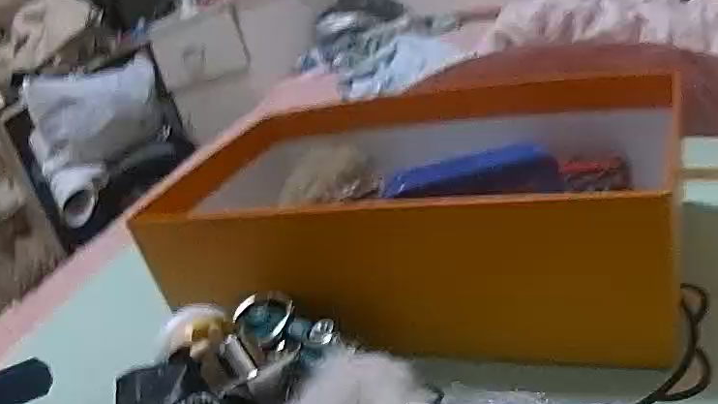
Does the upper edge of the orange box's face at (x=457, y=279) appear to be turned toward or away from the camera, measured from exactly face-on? toward
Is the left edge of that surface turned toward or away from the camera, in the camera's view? away
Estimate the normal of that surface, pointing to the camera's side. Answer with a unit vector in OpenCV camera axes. x=-0.44, y=0.51, z=-0.74
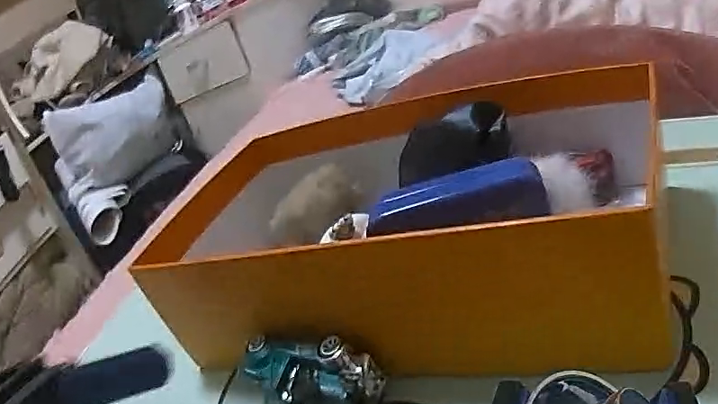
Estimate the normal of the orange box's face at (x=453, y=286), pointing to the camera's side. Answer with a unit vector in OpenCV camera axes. x=-0.39, y=0.57, z=-0.72
